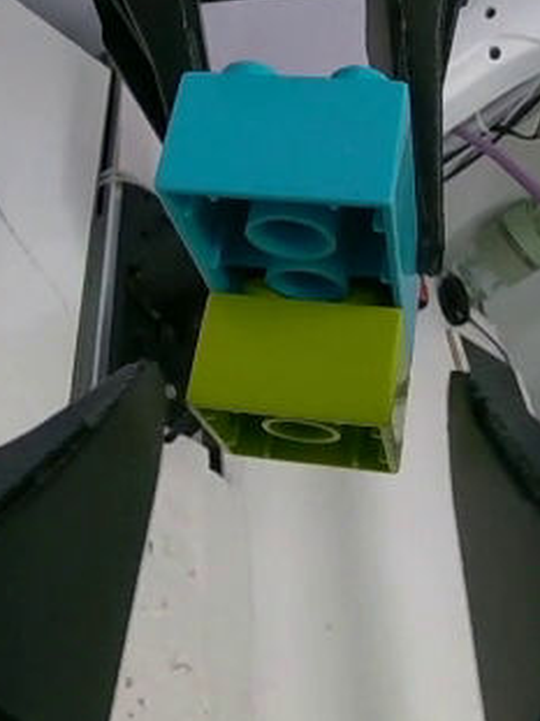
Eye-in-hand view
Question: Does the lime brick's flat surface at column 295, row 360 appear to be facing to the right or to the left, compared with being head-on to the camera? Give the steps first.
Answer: Normal (right, down, forward): [-0.17, -0.32, -0.93]
Result: To the left

